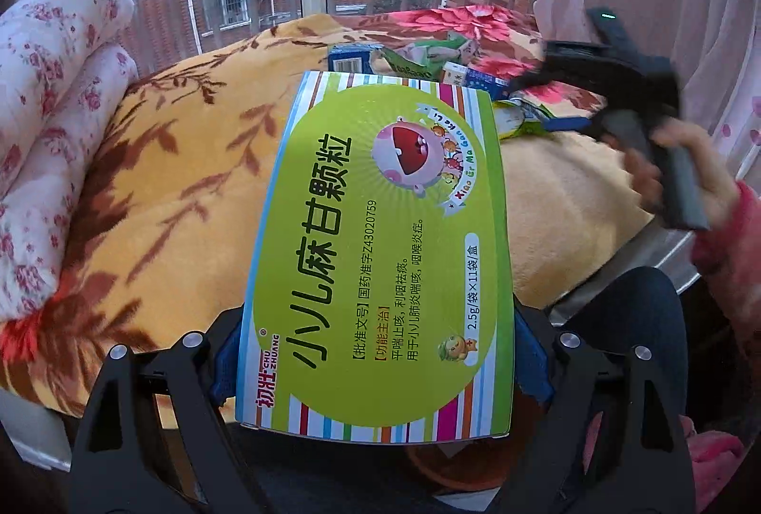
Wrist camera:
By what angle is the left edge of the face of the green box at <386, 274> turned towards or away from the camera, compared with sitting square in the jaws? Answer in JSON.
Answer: {"direction": "towards", "degrees": 5}
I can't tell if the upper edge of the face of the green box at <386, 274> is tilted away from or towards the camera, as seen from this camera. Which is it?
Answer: away
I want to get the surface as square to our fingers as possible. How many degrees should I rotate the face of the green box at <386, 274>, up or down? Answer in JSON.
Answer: {"turn": "down", "degrees": 38}
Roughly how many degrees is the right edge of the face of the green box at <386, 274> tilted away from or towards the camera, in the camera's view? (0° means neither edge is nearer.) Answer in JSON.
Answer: {"direction": "away", "degrees": 6}
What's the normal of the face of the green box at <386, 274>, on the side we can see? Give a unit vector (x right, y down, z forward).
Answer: (0.09, -0.22, -0.97)
